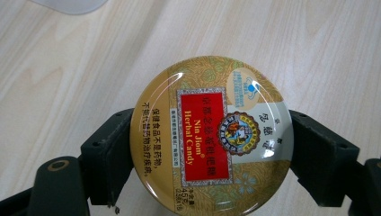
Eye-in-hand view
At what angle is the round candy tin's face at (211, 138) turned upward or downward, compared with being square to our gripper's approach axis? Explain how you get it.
Normal (right, down, forward): (-0.01, -0.08, -1.00)
Fingers: (0.00, -0.30, 0.95)
Result: 22 degrees upward
